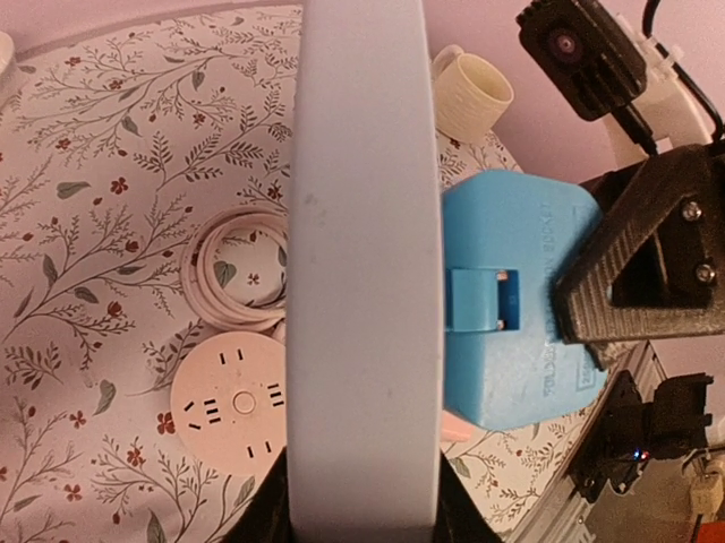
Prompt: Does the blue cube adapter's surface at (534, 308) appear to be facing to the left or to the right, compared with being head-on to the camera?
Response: Right

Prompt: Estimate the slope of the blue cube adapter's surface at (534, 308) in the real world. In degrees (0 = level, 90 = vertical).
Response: 18°

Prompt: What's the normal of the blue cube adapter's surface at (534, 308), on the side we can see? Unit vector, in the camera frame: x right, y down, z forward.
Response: x=0.27, y=-0.11, z=-0.96

